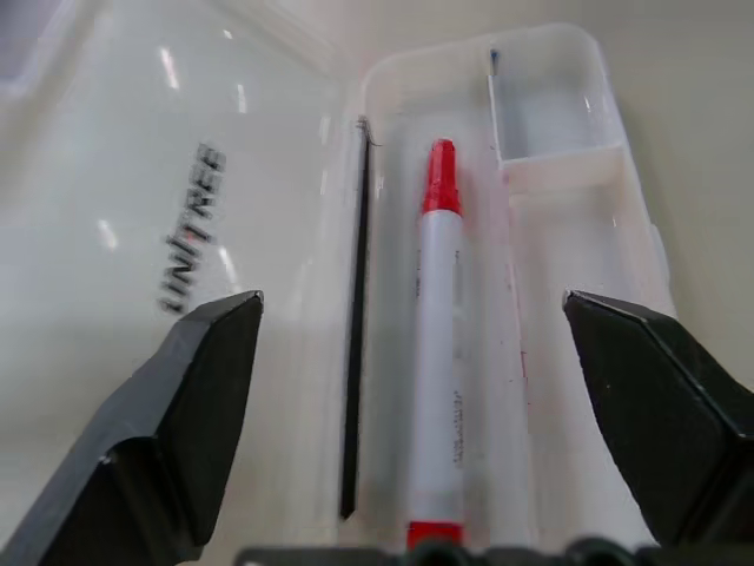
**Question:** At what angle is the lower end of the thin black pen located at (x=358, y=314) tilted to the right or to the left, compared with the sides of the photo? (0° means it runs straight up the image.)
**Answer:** 3° to the left

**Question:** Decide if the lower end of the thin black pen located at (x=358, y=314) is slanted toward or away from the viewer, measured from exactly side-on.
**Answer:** toward the viewer

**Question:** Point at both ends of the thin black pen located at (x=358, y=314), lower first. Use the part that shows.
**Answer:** (x=346, y=519) and (x=369, y=118)

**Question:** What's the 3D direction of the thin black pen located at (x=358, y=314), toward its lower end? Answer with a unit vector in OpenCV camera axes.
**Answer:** [-0.03, 0.89, -0.46]

